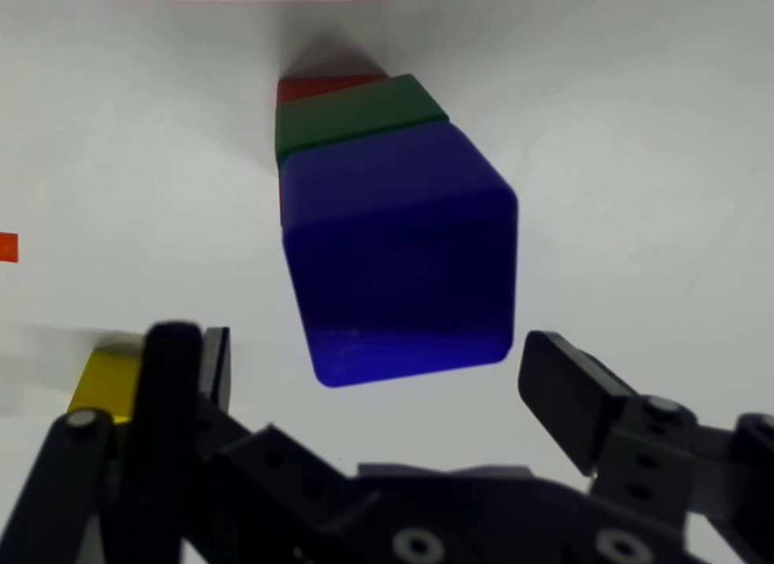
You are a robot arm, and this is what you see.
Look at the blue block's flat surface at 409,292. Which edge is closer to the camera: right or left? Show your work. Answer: Normal (right, down, forward): (0.16, 0.54, -0.83)
Result: left
